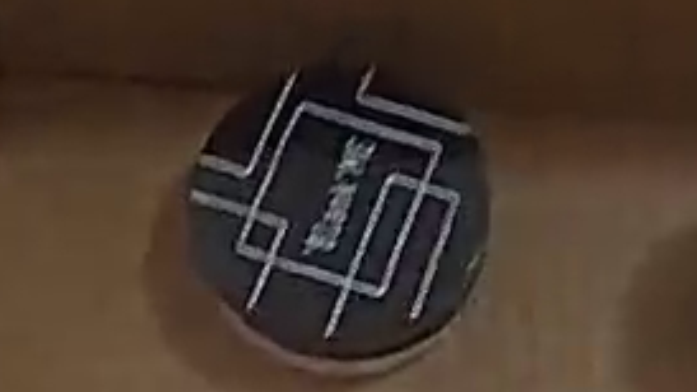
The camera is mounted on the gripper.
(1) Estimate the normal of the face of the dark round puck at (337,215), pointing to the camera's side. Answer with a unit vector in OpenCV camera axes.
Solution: x=-0.01, y=-0.41, z=-0.91
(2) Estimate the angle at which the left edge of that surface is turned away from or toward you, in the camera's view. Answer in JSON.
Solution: {"direction": "away", "degrees": 1}
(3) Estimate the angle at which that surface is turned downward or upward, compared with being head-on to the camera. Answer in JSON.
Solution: {"direction": "up", "degrees": 23}
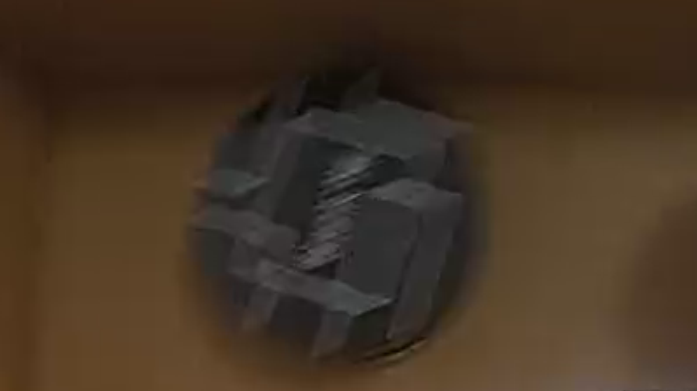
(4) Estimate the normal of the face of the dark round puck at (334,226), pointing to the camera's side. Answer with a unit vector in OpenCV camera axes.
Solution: x=-0.17, y=-0.23, z=-0.96
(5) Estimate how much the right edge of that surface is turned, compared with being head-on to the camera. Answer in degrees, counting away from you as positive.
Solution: -11
